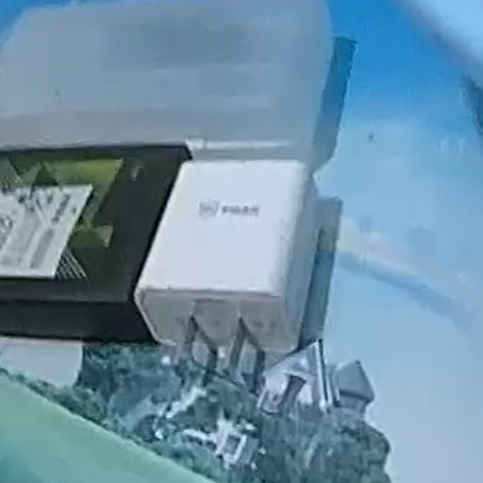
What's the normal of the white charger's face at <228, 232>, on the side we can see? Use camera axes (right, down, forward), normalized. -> [-0.23, -0.63, -0.74]
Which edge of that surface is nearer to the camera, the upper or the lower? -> lower
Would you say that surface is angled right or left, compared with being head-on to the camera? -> left
